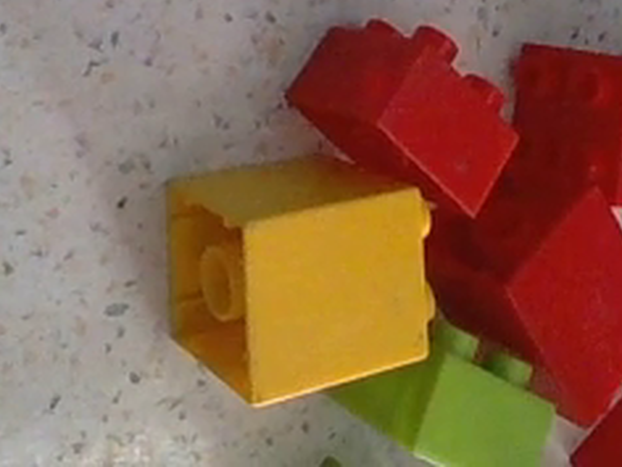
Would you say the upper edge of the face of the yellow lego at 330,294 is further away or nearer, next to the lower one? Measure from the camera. nearer
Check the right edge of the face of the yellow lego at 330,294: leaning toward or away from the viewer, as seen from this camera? away
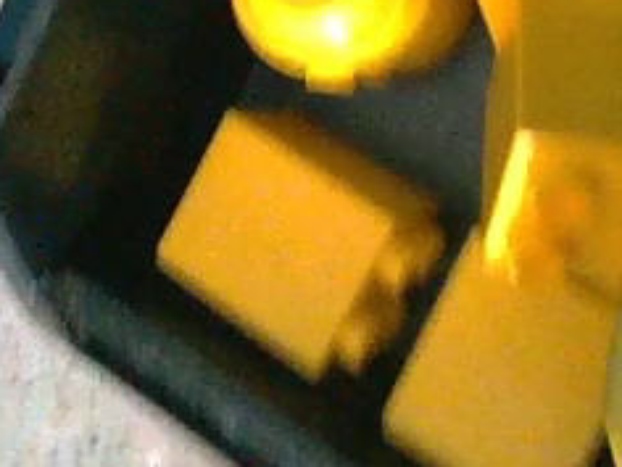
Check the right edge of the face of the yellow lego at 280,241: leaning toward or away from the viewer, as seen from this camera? toward
